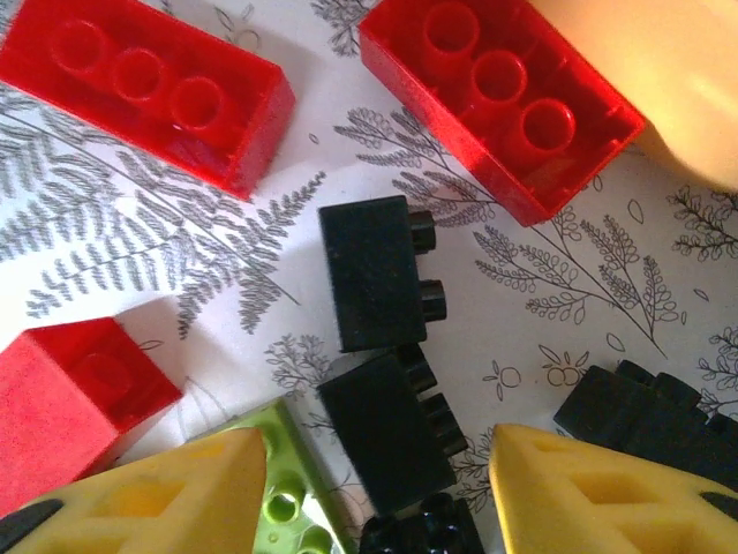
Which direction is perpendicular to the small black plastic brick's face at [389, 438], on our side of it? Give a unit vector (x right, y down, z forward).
[-0.01, -0.01, -1.00]
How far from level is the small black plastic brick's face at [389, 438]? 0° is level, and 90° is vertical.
2 degrees.
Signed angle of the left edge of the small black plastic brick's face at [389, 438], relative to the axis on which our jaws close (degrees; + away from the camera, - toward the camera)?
0
